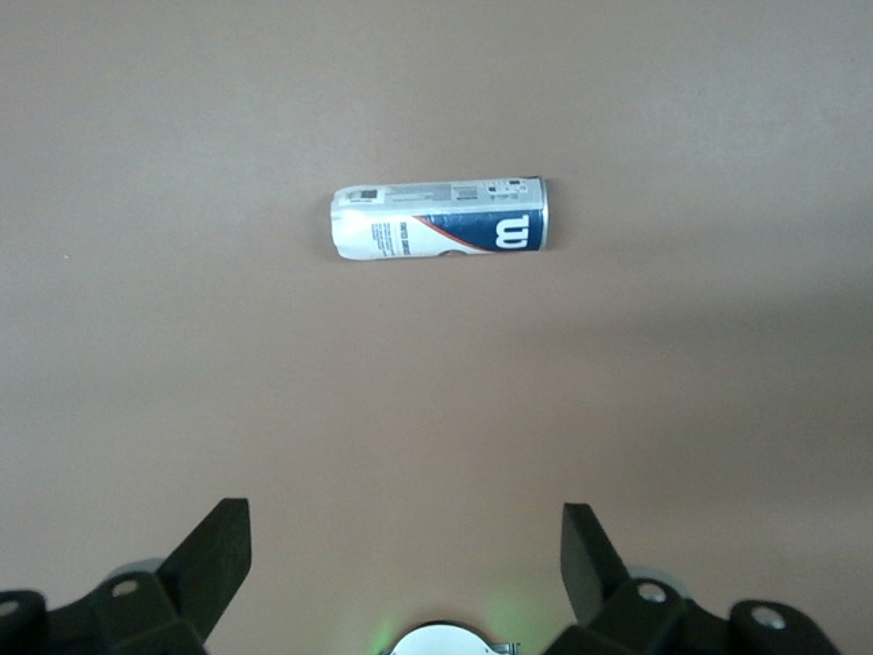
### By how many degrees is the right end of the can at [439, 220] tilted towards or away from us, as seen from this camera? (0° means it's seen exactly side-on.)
3° towards

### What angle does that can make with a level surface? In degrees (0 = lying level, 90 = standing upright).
1°

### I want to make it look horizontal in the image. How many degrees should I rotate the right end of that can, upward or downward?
turn it 4° down

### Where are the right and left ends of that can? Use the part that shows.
[549, 214] and [330, 227]

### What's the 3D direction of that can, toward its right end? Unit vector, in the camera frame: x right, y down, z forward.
[1.00, -0.05, -0.07]

